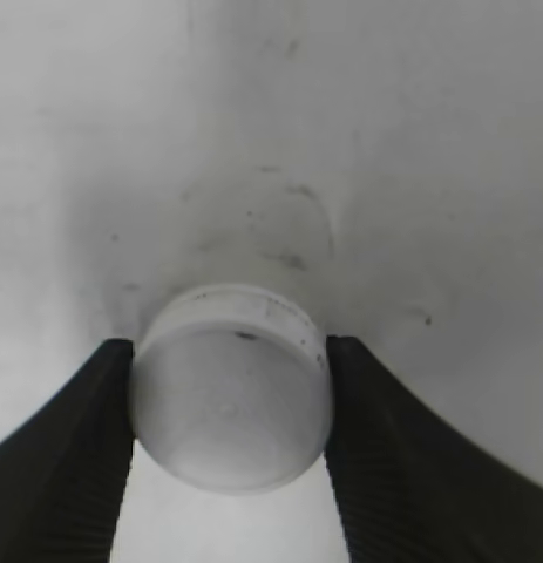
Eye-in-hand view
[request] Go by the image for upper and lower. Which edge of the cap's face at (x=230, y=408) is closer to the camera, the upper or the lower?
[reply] The upper edge
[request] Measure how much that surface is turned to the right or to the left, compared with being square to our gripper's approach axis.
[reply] 7 degrees to the left
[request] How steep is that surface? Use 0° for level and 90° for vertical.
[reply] 4 degrees
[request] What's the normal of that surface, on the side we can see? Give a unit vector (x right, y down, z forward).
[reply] [-0.04, 0.29, -0.96]
